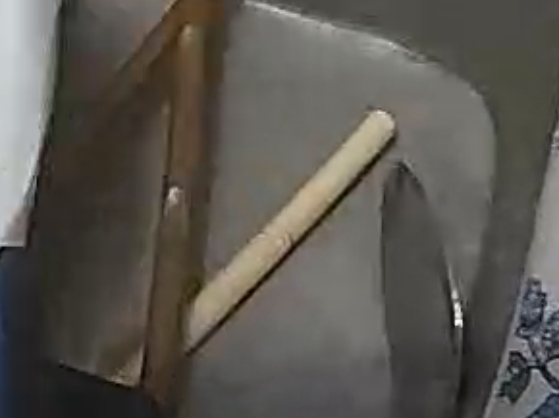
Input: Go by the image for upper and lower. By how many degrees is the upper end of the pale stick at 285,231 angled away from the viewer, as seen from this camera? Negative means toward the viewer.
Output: 15
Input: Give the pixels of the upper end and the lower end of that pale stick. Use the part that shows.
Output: 392,116 and 174,342
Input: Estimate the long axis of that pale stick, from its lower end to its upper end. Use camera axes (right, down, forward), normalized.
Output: [0.67, -0.69, 0.27]
